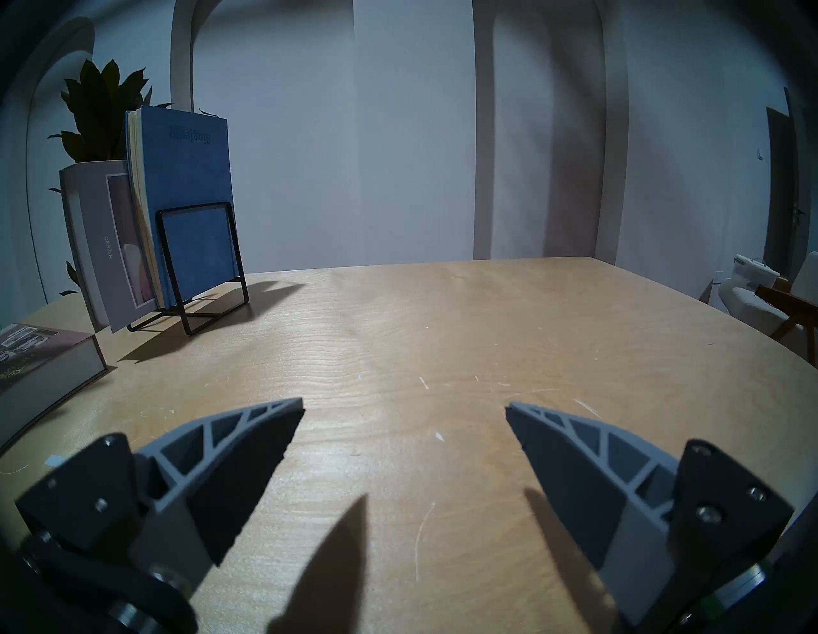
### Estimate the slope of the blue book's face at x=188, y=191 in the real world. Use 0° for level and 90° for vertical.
86°.

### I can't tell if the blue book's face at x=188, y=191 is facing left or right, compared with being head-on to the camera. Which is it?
Right.

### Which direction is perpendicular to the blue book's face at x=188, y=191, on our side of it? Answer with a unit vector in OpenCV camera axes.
x=0.99, y=0.09, z=-0.10

